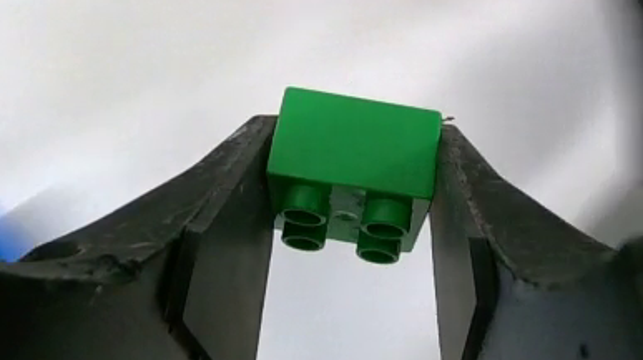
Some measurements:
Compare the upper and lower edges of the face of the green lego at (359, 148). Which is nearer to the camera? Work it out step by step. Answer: Normal (right, down, forward): [0.04, -0.36, -0.93]
Result: Lower
